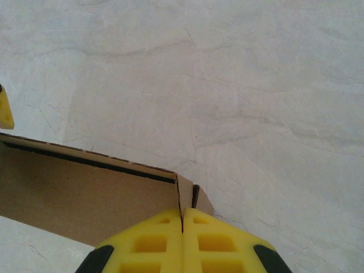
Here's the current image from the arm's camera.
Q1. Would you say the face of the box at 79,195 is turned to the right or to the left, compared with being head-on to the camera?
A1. left

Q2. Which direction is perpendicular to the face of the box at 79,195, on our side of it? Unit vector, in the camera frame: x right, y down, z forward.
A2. [-0.16, -0.06, -0.99]

